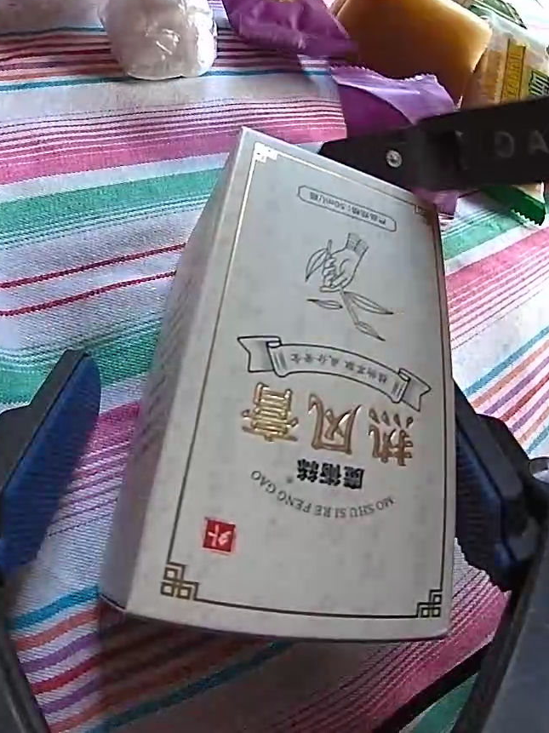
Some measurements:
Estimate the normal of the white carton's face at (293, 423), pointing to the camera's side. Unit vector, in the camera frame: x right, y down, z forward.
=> [0.31, -0.28, -0.91]
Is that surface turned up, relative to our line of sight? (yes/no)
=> yes
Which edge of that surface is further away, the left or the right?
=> right
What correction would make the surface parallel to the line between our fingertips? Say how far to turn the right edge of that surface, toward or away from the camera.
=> turn it 15 degrees toward the camera
